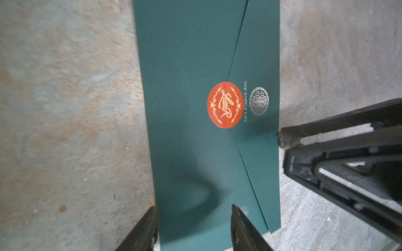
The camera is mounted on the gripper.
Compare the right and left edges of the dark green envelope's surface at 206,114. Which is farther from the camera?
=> right
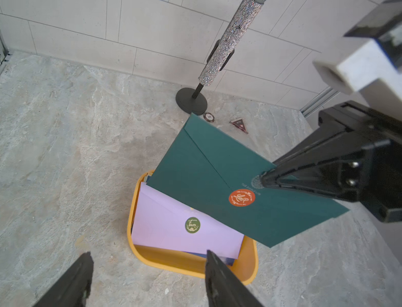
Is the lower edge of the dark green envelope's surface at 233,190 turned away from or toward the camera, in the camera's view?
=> away
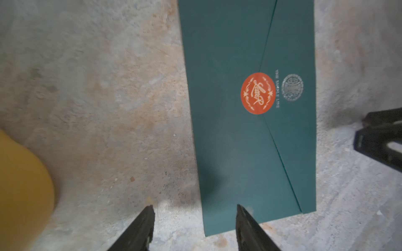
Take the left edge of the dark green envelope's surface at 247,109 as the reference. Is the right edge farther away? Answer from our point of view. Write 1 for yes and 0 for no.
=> 1
